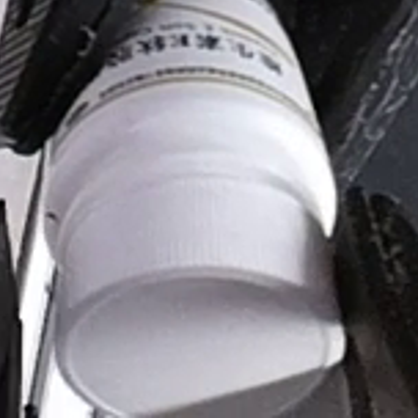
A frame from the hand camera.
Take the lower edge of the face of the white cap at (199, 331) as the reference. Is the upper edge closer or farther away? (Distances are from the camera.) closer
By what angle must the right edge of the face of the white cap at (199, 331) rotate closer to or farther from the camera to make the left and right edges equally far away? turn it 5° closer to the camera
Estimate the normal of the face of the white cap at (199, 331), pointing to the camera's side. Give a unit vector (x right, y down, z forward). (0.07, 0.65, -0.76)
